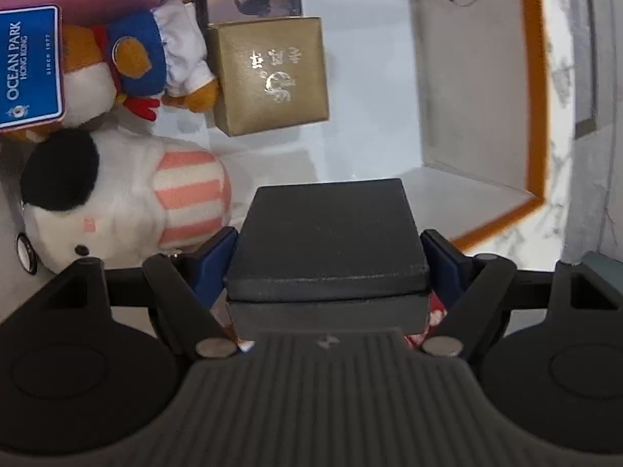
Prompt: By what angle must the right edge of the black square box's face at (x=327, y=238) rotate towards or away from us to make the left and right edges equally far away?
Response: turn it 6° away from us

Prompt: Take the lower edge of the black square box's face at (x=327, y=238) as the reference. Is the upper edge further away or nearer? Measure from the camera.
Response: further away

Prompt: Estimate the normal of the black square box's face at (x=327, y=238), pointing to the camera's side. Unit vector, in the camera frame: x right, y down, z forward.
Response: (-0.09, -0.77, -0.64)

